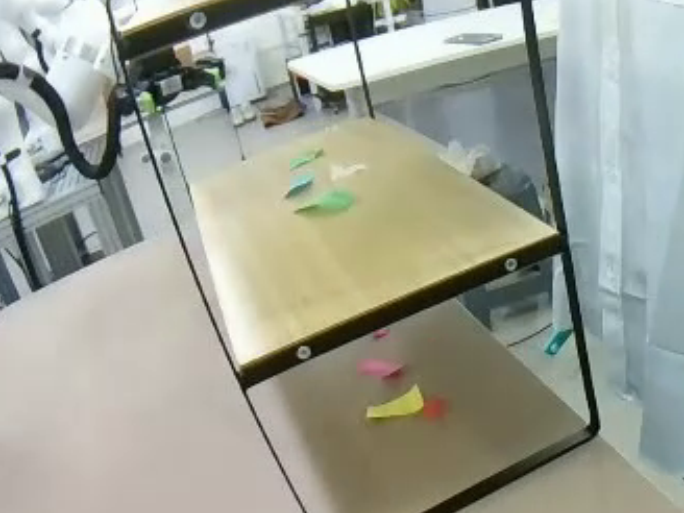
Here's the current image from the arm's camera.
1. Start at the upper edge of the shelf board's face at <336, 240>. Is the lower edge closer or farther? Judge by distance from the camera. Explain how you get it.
Normal (right, down, forward): x=-0.27, y=-0.88, z=-0.40
Result: closer
